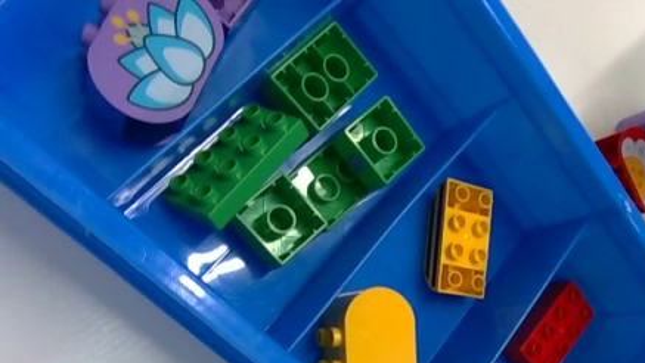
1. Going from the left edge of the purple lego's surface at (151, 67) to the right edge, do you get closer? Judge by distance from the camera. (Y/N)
N
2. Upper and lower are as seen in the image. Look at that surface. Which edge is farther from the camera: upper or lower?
Upper.
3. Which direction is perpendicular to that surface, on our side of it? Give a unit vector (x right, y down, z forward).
[0.35, -0.26, -0.90]
